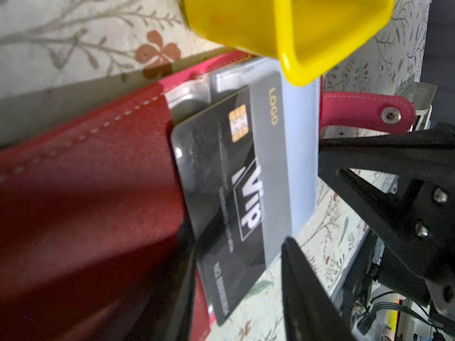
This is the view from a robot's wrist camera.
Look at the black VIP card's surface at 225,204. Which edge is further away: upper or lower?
the lower edge
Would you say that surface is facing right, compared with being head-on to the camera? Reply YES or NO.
YES
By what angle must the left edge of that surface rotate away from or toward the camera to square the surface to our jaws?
turn it 46° away from the camera
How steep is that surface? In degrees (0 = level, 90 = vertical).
2°
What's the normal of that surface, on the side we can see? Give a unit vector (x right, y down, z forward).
x=0.71, y=0.32, z=-0.63
